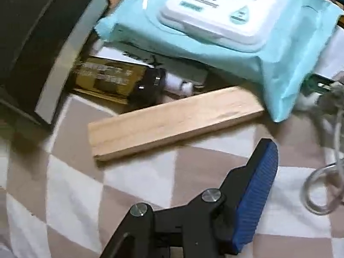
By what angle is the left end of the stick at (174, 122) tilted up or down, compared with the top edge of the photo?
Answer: 16° down
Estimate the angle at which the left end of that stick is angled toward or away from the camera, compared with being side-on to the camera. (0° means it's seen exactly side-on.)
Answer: 0°
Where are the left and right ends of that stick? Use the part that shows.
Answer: (90, 145) and (260, 98)
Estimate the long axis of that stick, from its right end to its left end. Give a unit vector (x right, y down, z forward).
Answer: [-0.96, 0.28, 0.01]
